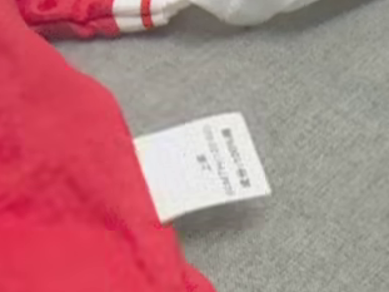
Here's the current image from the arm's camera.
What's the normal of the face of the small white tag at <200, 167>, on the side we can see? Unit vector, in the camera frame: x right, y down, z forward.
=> x=-0.03, y=-0.51, z=-0.86
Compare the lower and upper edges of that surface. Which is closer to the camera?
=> Lower.
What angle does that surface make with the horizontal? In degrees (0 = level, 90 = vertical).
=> 18°.
